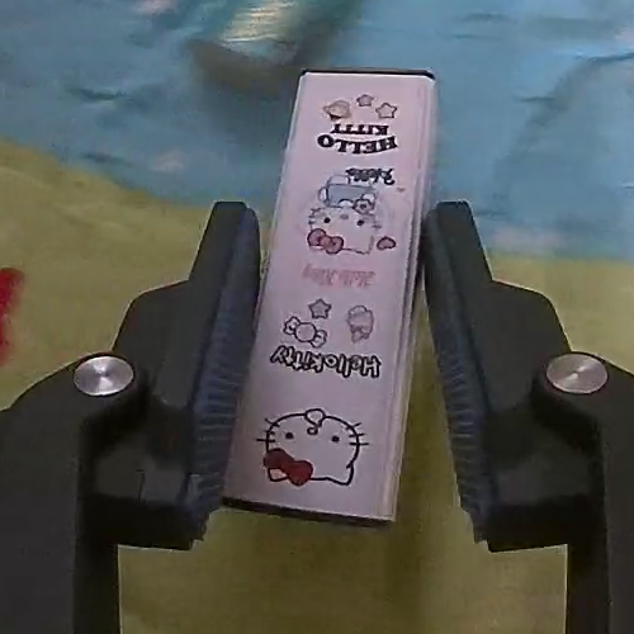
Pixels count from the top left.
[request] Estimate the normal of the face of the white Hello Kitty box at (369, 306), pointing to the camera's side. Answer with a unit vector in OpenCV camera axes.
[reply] [-0.15, -0.36, -0.92]
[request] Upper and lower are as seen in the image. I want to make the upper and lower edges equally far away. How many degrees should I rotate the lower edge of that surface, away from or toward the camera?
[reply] turn it away from the camera by 22°
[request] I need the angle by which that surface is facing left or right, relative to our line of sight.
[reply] left by 6°
